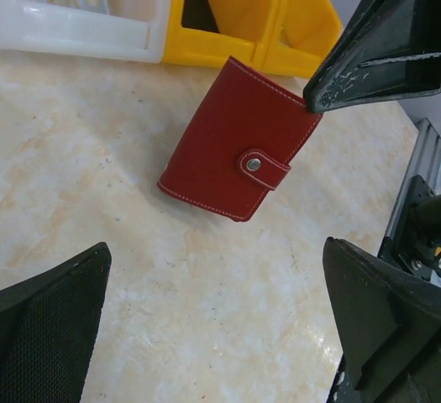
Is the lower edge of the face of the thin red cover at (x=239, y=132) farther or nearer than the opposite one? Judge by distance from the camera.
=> Farther.
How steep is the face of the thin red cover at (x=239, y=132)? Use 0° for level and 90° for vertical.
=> 65°.
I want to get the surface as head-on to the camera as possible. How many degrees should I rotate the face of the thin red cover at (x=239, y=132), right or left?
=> Turn it 4° right.
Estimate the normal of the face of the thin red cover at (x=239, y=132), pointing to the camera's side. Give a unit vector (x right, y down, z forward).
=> (-0.11, 0.46, -0.88)
